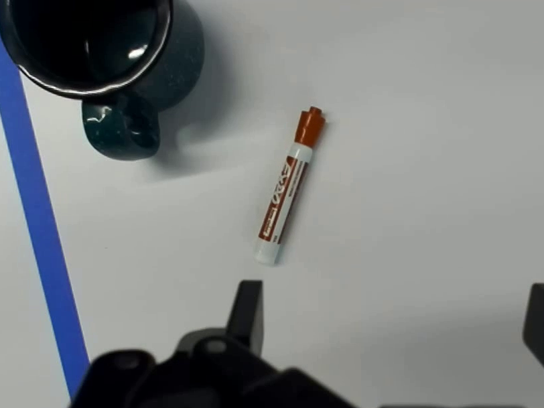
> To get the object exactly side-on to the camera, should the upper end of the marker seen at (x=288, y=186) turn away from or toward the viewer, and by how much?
Turn it 3° away from the viewer.
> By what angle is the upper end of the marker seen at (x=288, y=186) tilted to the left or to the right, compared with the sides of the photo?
21° to the right.
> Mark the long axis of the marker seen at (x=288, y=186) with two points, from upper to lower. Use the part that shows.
(x=317, y=108) and (x=259, y=262)
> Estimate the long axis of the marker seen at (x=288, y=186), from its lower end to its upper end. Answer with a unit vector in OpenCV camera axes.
(0.35, -0.93, -0.09)
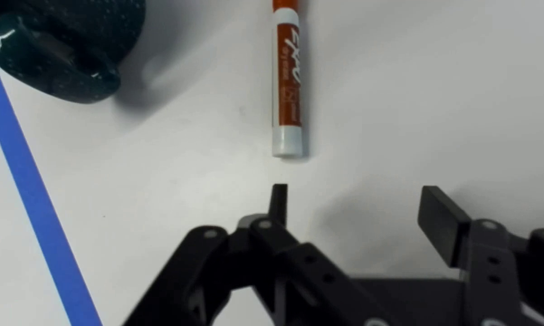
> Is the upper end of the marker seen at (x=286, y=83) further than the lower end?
Yes.
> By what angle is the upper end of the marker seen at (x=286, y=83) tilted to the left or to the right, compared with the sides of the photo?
0°.
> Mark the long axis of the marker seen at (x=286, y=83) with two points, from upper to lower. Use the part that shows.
(x=286, y=0) and (x=286, y=157)
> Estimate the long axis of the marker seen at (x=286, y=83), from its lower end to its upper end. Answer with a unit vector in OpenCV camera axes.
(0.00, -0.99, 0.11)
